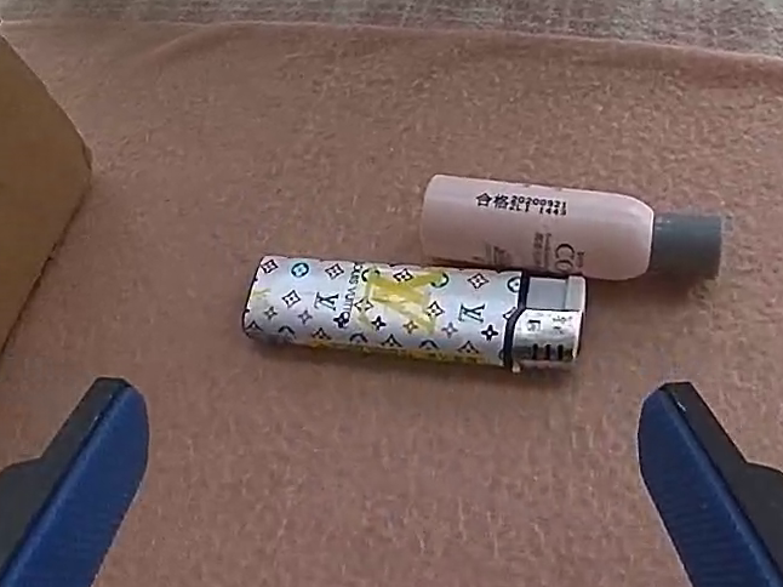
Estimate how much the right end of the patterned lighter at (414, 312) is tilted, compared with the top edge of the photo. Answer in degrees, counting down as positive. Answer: 6
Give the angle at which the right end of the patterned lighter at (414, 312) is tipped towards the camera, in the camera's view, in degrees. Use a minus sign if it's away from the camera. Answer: 15
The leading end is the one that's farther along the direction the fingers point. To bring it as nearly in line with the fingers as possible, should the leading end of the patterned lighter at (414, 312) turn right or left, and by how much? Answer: Turn it 73° right.
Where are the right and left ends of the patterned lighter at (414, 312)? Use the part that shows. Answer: (582, 327) and (245, 294)
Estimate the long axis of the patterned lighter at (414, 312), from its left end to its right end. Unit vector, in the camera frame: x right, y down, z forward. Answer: (0.96, 0.09, -0.28)
